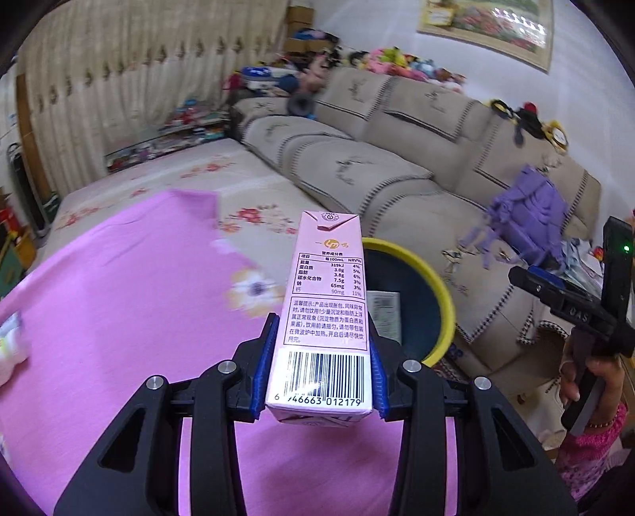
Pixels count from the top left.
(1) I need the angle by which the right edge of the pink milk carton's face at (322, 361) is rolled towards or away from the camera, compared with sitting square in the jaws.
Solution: away from the camera by 1 deg
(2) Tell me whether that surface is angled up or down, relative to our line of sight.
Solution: up
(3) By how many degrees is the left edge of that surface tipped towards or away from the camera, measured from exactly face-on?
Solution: towards the camera by 3 deg
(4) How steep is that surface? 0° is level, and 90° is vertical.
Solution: 15 deg
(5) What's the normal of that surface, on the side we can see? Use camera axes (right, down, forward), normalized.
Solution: x=0.03, y=-0.84, z=-0.54
